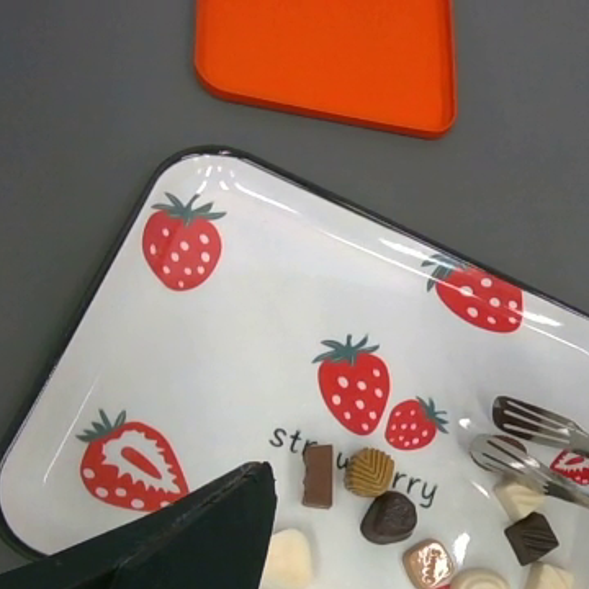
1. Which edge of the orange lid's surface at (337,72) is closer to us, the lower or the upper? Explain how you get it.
Normal (right, down, forward): (0.13, -0.39, -0.91)
Result: lower
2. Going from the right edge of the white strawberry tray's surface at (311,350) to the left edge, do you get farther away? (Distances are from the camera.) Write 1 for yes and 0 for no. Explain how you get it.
Normal (right, down, forward): (0.13, -0.39, -0.91)
Result: 0
